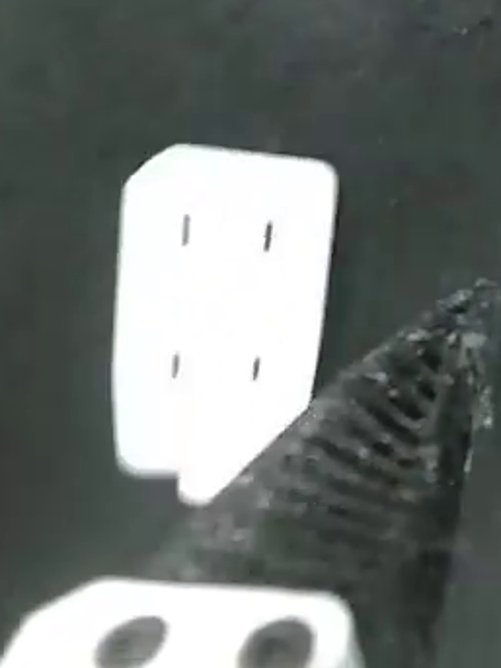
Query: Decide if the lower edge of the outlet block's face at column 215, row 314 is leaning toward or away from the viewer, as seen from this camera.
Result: away
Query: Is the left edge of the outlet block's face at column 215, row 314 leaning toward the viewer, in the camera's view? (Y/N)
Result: N
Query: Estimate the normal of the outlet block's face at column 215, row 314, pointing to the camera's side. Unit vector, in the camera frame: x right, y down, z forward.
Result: x=-0.22, y=0.29, z=-0.93
